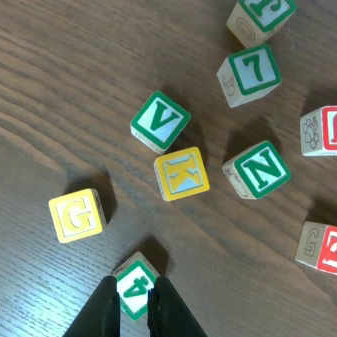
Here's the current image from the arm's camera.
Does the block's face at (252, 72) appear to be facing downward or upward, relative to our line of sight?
Upward.
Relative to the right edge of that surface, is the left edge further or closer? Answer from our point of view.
Closer.
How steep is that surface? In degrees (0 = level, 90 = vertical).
0°.
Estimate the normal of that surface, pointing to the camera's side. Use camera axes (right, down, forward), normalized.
(0.08, -0.08, -0.99)
